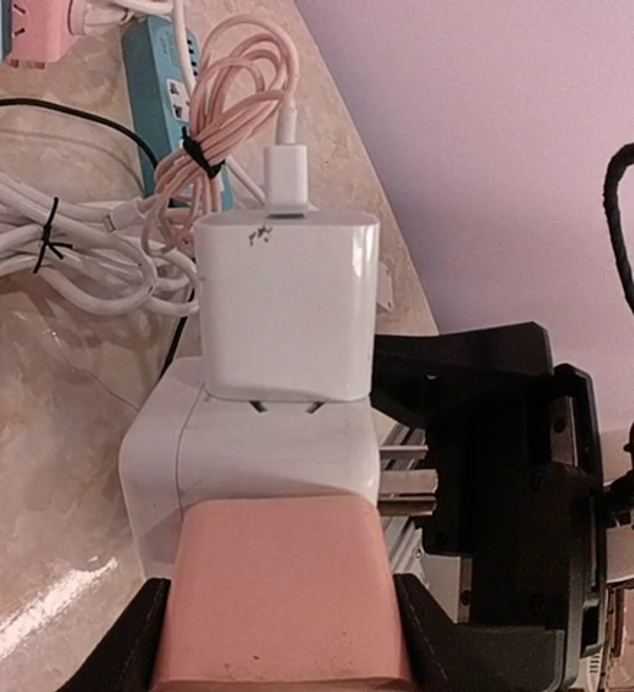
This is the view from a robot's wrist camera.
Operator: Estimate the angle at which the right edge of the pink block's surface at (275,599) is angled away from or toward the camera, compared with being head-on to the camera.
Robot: 6 degrees toward
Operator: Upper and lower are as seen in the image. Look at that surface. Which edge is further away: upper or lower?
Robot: Upper
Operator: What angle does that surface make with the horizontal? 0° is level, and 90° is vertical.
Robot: 66 degrees
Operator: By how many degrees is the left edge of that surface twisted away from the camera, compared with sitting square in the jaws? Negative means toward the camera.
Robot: 4
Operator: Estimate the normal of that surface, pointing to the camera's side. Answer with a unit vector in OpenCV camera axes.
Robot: x=-0.05, y=-0.89, z=-0.46
